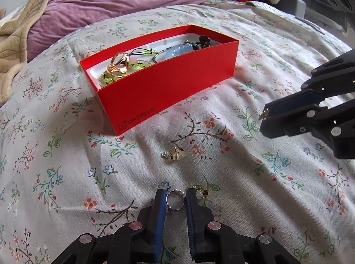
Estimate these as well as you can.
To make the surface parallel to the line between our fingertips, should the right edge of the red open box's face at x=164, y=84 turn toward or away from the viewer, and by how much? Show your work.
Normal (right, down, forward): (0.60, 0.59, -0.55)
Line between the fingertips: (1.00, 0.01, 0.01)
Result: Turn it toward the viewer by 37°
